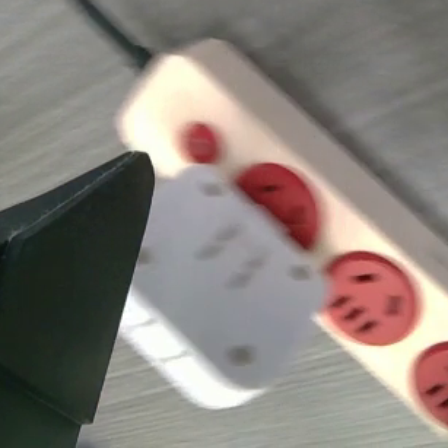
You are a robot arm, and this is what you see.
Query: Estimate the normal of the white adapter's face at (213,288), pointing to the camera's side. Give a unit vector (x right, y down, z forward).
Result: x=0.34, y=-0.45, z=-0.82
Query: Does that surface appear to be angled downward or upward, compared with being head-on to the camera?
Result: Up.
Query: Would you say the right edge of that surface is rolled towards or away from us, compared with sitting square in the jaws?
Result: Away.
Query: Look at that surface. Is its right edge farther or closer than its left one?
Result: Farther.
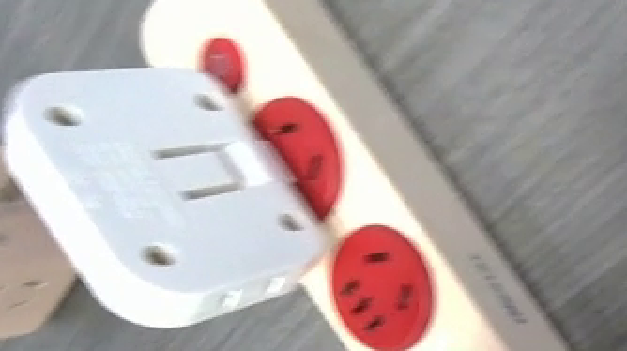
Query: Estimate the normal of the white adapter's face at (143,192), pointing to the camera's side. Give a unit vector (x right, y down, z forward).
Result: x=0.36, y=-0.63, z=-0.69
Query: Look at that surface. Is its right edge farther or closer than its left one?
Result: Farther.
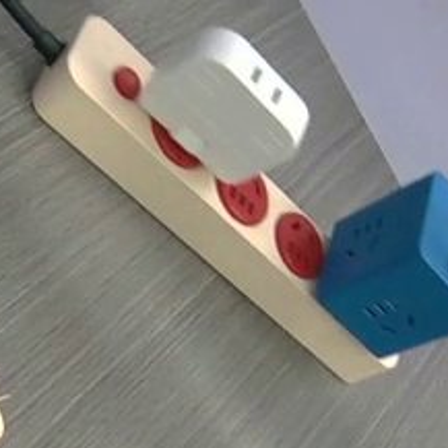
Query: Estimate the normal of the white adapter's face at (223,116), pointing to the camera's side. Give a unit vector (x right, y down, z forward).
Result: x=-0.29, y=0.71, z=-0.64
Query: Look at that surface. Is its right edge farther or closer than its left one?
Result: Closer.
